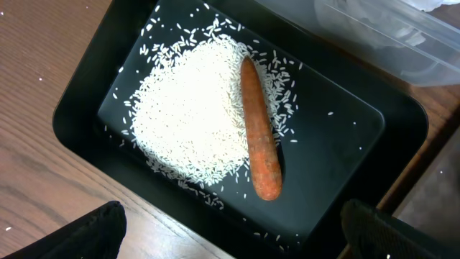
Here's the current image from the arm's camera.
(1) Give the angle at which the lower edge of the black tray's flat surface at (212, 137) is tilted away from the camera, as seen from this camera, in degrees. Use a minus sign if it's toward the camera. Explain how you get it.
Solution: Normal (right, down, forward): (-0.09, 0.07, -0.99)
Result: 6
